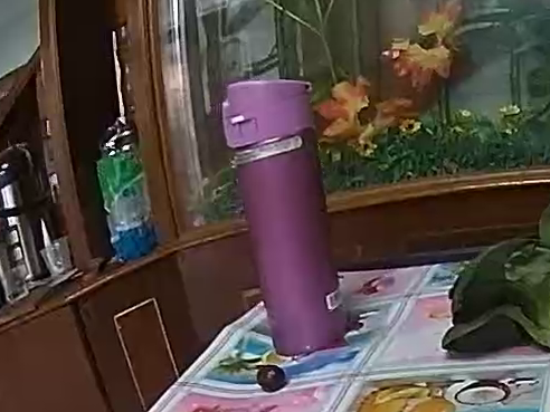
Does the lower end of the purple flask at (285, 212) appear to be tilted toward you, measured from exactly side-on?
no
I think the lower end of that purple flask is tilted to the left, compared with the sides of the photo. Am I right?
no
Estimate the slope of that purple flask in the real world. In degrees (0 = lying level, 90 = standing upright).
89°
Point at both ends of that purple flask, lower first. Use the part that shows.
(315, 352) and (264, 73)
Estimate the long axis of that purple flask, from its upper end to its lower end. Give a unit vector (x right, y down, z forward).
x=0.24, y=0.96, z=0.13
